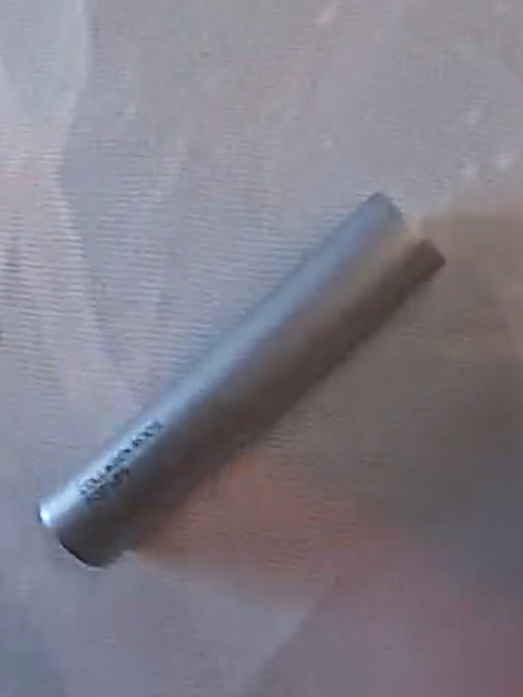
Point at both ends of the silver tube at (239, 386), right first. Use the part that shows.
(409, 219) and (64, 545)

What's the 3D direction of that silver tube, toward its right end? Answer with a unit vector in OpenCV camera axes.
[0.71, -0.69, -0.14]

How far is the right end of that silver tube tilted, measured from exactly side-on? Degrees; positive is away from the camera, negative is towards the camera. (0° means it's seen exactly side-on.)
-11

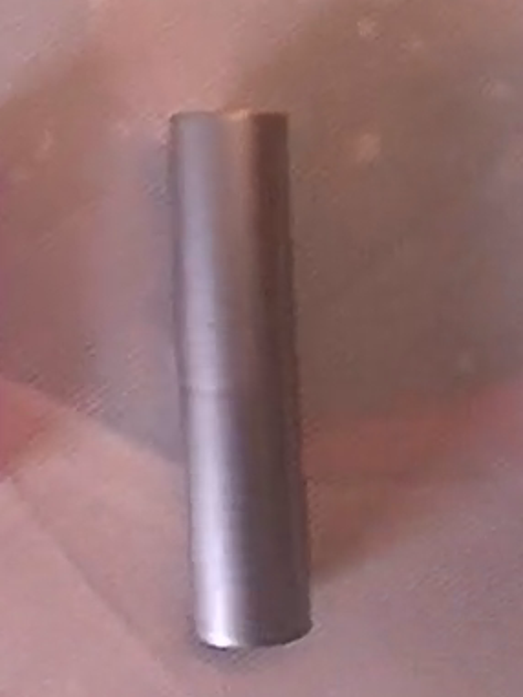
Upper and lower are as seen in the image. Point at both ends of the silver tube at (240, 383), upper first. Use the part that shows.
(223, 113) and (264, 647)

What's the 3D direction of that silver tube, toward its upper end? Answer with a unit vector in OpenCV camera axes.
[-0.06, -0.99, -0.14]

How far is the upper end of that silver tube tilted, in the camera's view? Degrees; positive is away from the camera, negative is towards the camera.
-10

